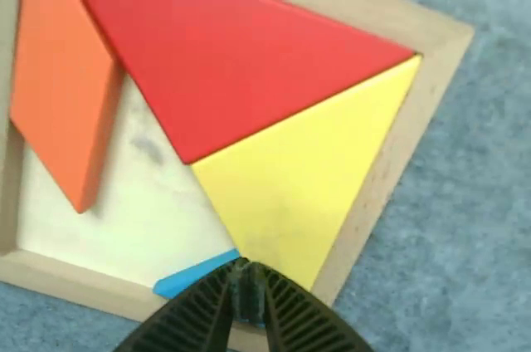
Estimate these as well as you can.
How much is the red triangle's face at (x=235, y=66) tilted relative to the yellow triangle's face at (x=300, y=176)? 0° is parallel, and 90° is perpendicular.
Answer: 2°
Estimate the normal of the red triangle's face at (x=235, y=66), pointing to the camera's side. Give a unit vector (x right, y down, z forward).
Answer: x=-0.05, y=0.38, z=-0.92
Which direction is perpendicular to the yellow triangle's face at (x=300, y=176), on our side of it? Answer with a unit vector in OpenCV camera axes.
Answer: x=-0.08, y=0.37, z=-0.92
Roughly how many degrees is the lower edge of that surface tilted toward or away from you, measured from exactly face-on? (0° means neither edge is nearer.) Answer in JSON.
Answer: {"direction": "away", "degrees": 22}
